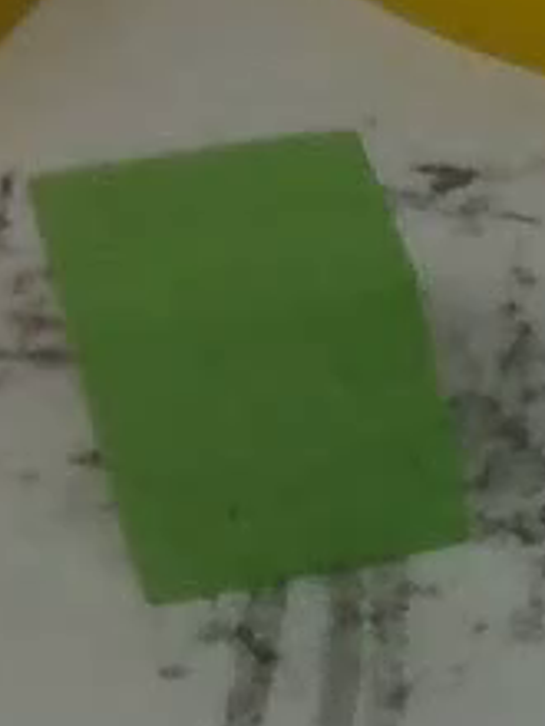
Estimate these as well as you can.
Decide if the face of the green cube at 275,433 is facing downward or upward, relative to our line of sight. downward
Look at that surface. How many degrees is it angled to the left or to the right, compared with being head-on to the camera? 7 degrees to the right
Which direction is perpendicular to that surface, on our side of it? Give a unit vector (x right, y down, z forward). x=0.10, y=0.45, z=-0.89
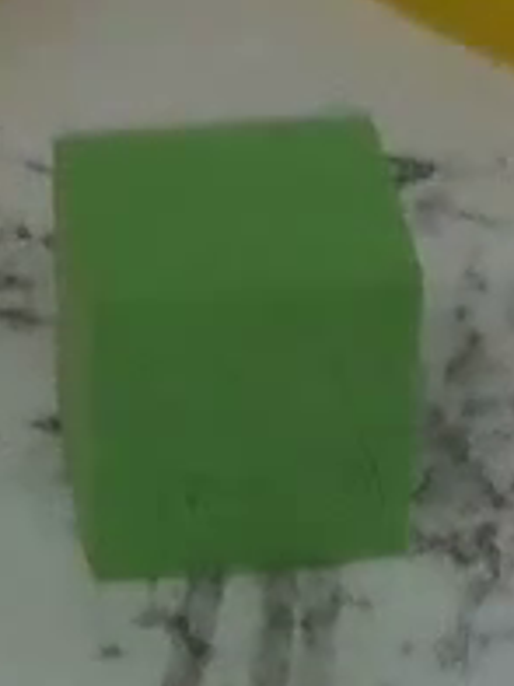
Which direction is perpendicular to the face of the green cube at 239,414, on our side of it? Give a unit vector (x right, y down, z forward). x=0.11, y=0.48, z=-0.87
